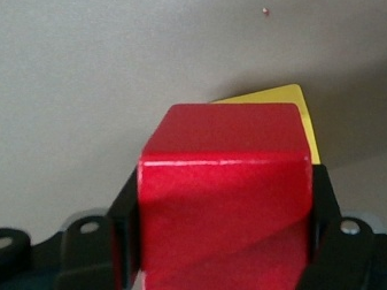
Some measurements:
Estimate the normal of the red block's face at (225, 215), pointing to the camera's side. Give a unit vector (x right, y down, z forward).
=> (-0.12, 0.41, -0.90)
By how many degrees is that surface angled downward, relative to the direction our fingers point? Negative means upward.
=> 4
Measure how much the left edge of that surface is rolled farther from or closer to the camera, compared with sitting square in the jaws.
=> 1° closer
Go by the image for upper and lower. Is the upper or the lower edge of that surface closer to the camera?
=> upper
